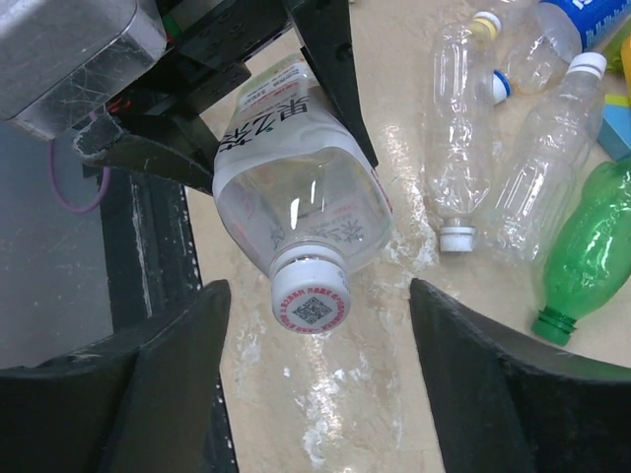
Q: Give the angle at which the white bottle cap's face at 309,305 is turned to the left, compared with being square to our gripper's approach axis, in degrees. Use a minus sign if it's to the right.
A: -5
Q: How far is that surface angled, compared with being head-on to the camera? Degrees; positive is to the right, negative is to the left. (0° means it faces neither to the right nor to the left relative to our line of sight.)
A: 5
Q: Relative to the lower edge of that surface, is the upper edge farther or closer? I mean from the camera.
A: Closer.
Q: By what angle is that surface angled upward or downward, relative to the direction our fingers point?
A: 17 degrees up.
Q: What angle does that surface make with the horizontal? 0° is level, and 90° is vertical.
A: 49 degrees.
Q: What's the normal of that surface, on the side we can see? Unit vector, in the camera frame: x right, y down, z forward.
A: (0.07, 0.54, -0.84)
